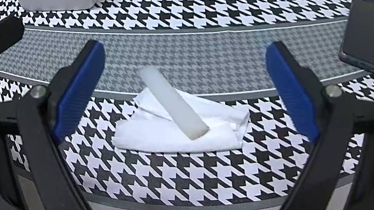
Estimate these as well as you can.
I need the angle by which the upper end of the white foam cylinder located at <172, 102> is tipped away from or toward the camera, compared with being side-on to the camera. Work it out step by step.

Ends: upper <144, 67>; lower <201, 136>
Axis, lower to upper (right, down, forward): x=-0.58, y=-0.68, z=0.45
Result: 30° away.

